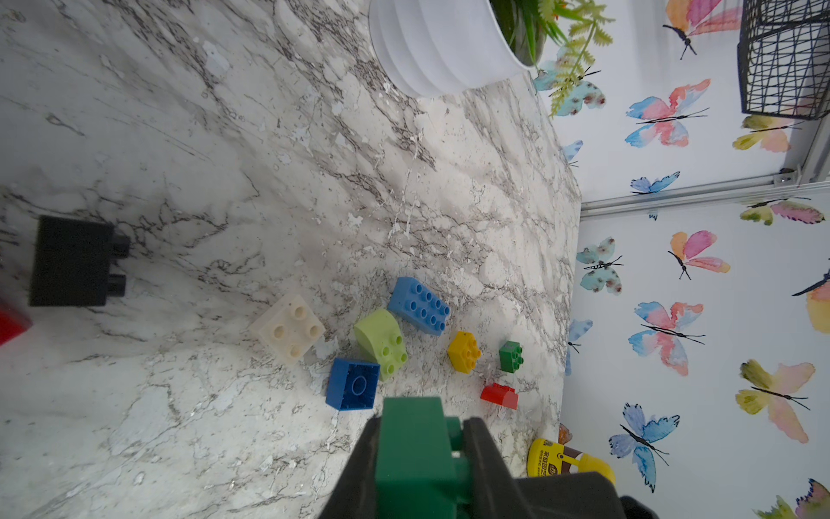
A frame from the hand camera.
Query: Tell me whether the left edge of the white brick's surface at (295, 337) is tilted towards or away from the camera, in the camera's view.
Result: Towards the camera.
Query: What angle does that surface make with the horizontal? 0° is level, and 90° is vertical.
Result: 14°.
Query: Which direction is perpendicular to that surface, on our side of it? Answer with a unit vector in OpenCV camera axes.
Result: x=0.66, y=-0.25, z=-0.71
